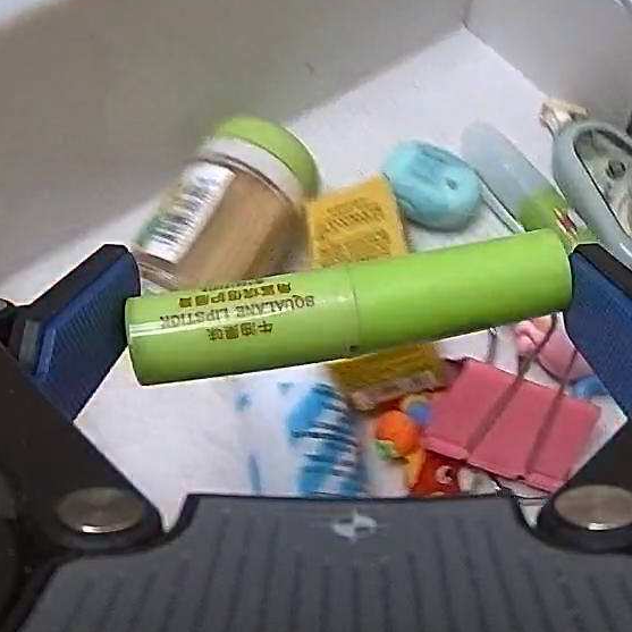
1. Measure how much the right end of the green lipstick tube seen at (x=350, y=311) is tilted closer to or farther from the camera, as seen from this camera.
farther from the camera by 4 degrees
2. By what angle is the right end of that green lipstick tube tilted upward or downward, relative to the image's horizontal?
upward by 10 degrees
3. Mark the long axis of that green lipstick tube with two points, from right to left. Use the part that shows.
(x=571, y=267) and (x=127, y=343)
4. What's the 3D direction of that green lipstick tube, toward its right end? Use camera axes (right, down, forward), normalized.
(0.99, -0.17, 0.03)
